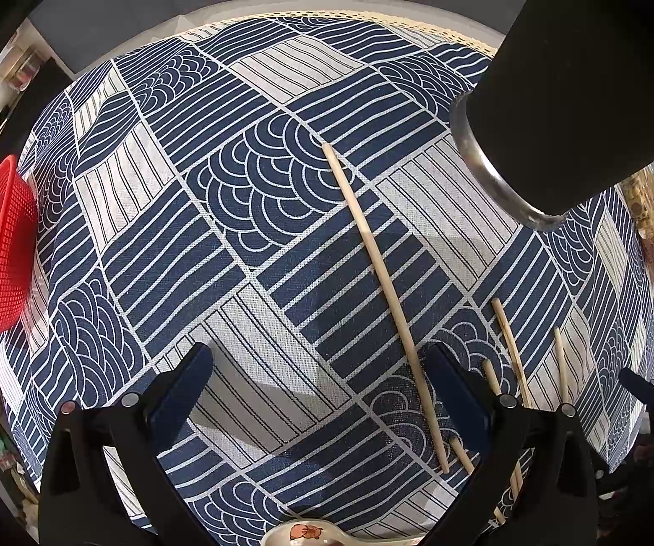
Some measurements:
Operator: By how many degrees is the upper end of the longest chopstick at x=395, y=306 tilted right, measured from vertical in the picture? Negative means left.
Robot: -20
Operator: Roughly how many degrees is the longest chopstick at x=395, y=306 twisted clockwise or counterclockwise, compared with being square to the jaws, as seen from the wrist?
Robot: counterclockwise by 22°
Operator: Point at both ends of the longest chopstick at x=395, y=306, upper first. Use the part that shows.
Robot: x=324, y=143 and x=445, y=473
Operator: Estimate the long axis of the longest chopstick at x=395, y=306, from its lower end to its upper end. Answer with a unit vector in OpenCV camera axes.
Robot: [-0.35, -0.93, 0.12]
